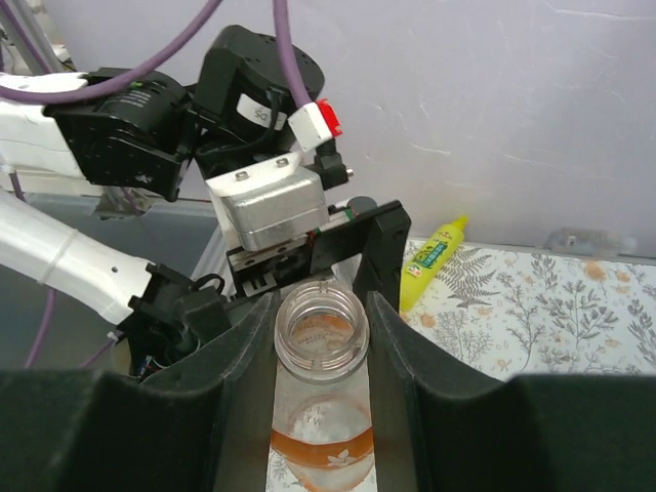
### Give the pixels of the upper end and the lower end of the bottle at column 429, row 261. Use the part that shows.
column 463, row 215 and column 396, row 306

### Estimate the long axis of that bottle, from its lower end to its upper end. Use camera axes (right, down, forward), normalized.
x=0.59, y=-0.59, z=0.56

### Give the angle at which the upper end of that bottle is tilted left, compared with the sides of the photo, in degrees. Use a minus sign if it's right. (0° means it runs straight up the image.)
-36

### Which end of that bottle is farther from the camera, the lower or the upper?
the upper end

